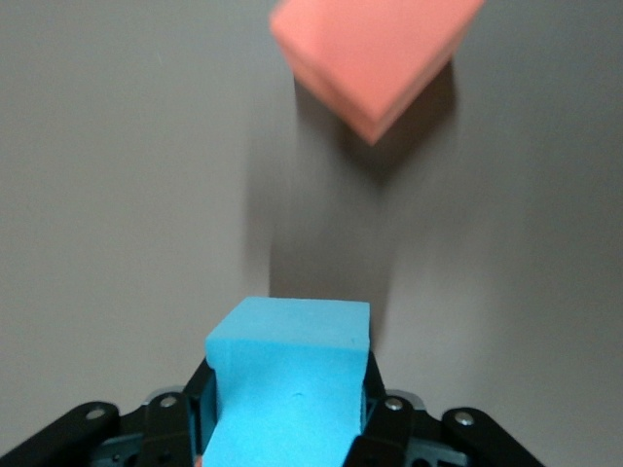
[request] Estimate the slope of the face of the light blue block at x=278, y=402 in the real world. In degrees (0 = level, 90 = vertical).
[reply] 1 deg
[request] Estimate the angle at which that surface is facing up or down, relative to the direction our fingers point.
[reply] 1 deg up
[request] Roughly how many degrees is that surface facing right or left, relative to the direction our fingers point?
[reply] 7 deg left
